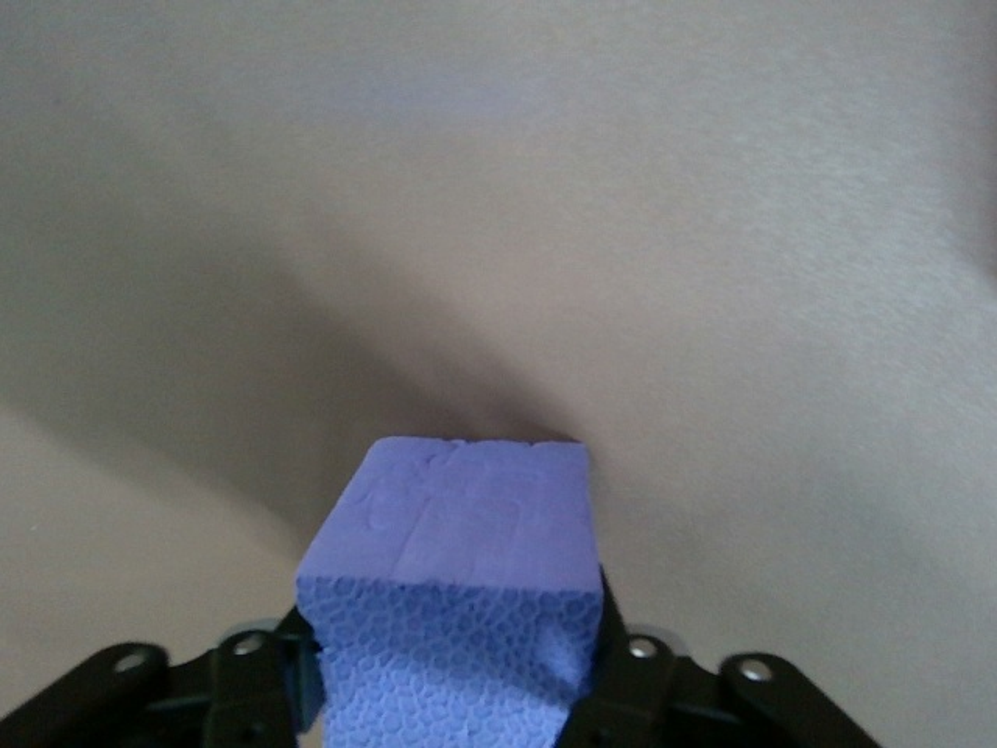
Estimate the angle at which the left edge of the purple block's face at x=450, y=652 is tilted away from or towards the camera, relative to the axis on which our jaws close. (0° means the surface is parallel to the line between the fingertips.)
4 degrees away from the camera.
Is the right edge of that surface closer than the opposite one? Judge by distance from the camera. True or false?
True.
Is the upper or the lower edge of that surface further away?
The lower edge.
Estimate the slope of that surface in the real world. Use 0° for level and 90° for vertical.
5 degrees.
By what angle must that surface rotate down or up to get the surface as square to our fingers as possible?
Turn it 12 degrees up.
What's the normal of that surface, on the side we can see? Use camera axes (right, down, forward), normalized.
x=-0.08, y=0.29, z=-0.95
